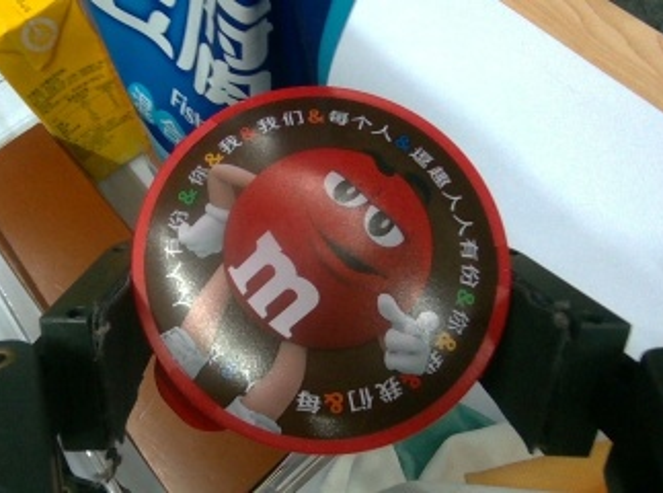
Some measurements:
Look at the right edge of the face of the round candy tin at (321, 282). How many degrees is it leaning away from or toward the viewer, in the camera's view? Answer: away by 6 degrees
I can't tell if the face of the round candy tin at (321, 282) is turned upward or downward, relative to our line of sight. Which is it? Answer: up
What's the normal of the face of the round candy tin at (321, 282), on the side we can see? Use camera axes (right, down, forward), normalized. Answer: [0.13, -0.23, -0.96]
